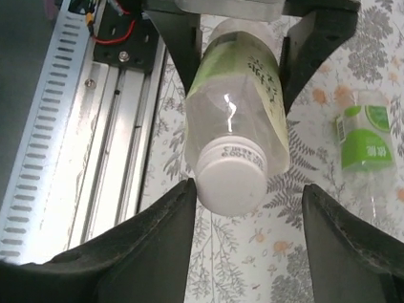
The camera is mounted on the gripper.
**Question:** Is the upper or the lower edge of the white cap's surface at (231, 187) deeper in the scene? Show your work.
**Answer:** Normal (right, down, forward): x=-0.06, y=0.44, z=-0.90
Result: lower

